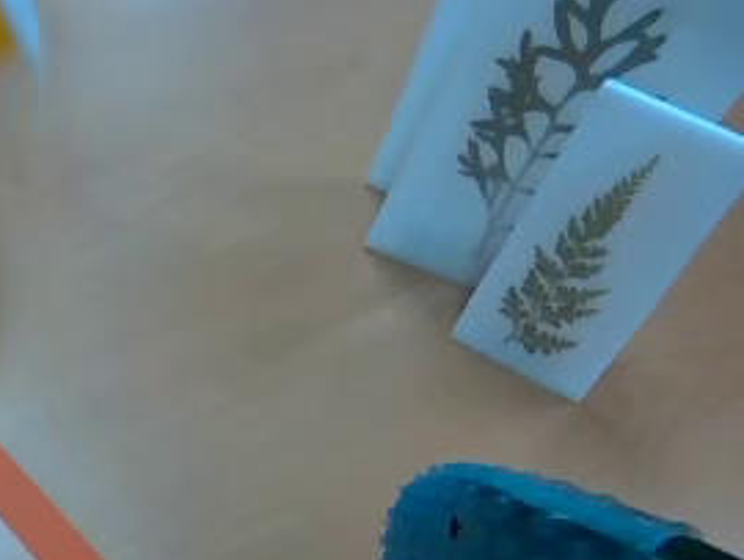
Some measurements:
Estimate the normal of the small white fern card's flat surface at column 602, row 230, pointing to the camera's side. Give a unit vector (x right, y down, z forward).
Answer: (-0.36, 0.39, -0.85)
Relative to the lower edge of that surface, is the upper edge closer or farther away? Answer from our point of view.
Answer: Closer.
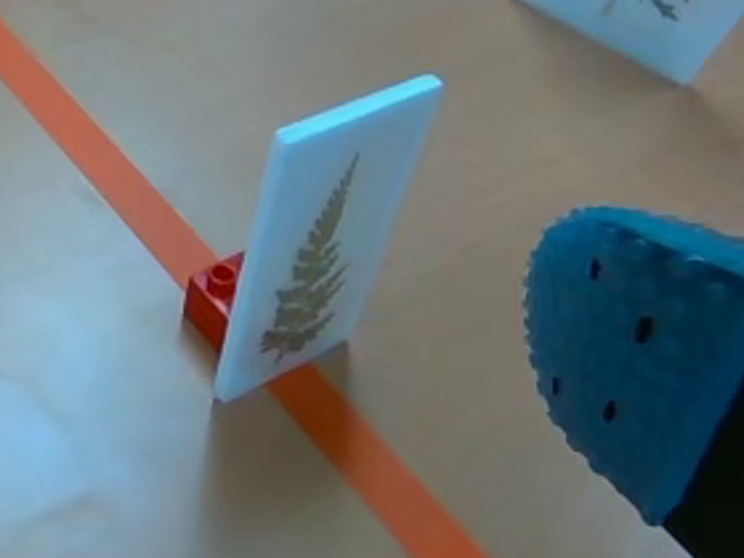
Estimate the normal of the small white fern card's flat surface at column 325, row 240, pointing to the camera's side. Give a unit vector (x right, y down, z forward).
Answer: (0.67, 0.62, -0.40)
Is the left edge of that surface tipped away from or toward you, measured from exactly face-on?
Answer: Toward.
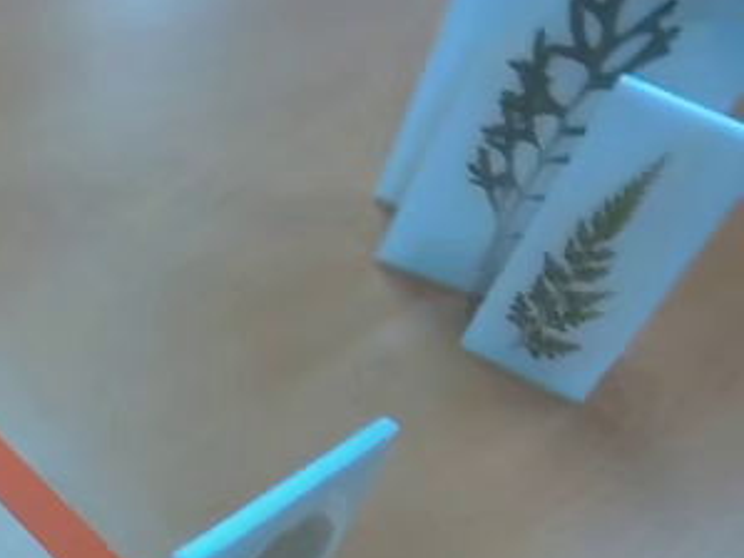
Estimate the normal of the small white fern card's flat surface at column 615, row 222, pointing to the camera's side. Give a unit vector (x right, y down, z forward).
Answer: (-0.36, 0.39, -0.85)
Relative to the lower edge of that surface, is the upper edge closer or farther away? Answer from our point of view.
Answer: Closer.
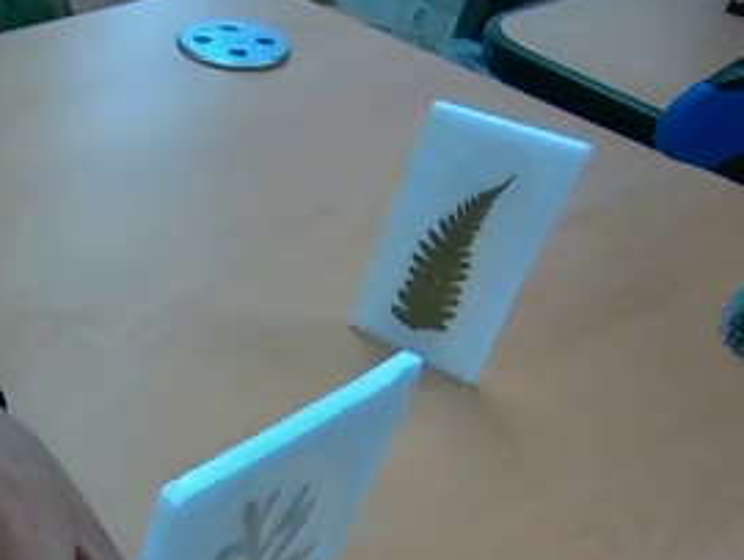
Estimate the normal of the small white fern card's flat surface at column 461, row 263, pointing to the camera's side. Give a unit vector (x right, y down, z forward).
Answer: (-0.62, 0.27, -0.74)
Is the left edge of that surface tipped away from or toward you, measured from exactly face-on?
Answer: Away.
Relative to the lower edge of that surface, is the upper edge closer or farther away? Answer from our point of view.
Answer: Closer.
